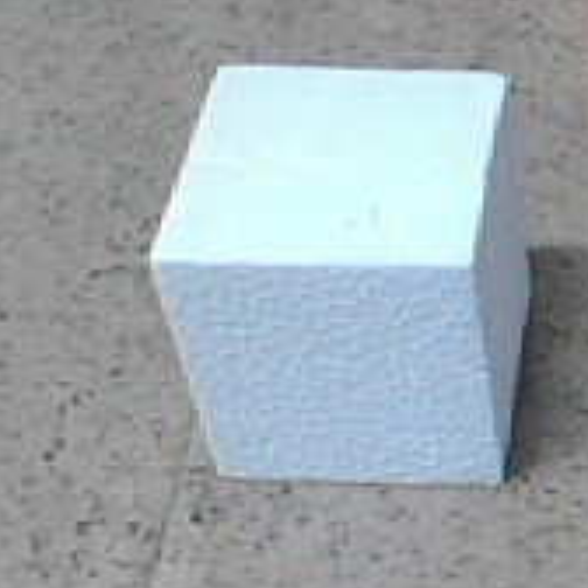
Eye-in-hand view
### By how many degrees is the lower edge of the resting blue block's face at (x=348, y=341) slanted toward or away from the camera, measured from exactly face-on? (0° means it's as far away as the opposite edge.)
43° away from the camera

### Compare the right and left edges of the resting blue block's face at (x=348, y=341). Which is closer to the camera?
The right edge

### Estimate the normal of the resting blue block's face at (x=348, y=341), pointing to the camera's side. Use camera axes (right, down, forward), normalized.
x=-0.19, y=0.65, z=-0.73

